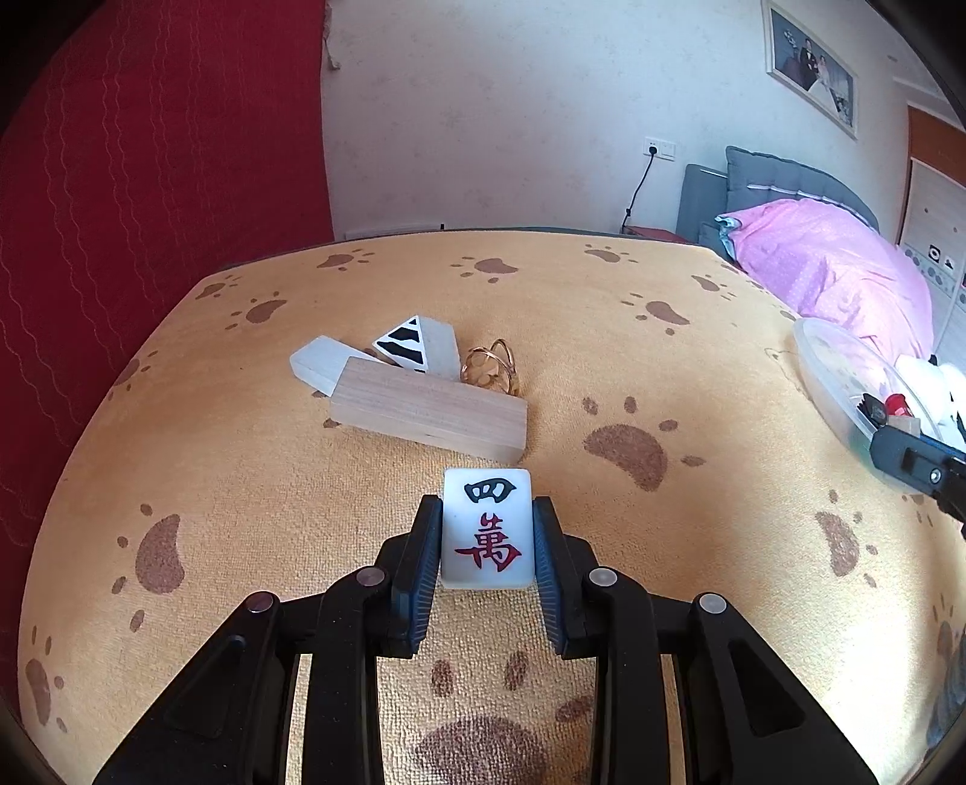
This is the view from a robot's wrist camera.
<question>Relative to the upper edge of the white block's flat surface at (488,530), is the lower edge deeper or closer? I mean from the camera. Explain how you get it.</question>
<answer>Normal (right, down, forward): x=0.09, y=-0.65, z=-0.76
Result: Closer.</answer>
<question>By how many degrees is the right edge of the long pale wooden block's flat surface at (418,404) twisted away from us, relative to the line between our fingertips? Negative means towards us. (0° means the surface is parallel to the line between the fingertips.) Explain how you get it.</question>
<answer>Normal (right, down, forward): x=0.21, y=-0.57, z=-0.79
Line between the fingertips: x=1.00, y=0.01, z=0.01
Result: 11</answer>
